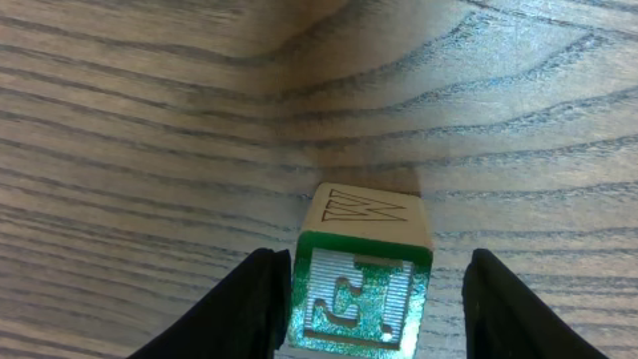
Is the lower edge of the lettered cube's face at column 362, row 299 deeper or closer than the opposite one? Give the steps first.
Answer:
Normal (right, down, forward): x=-0.08, y=0.22, z=-0.97
Result: Deeper
